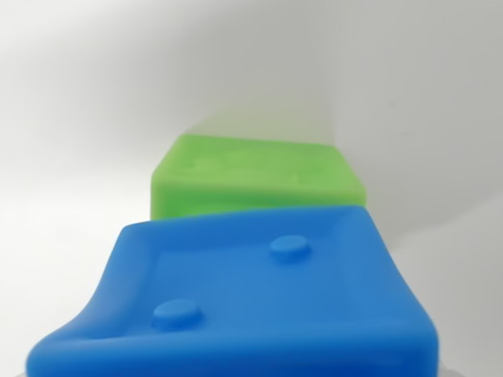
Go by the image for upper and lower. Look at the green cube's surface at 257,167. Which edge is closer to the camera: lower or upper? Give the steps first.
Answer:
Normal (right, down, forward): x=0.07, y=-0.95, z=-0.30
Result: Lower
